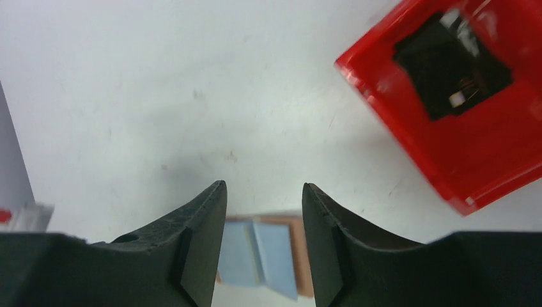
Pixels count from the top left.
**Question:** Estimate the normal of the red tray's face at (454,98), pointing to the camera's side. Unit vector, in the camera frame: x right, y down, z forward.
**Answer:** [-0.40, 0.21, -0.89]

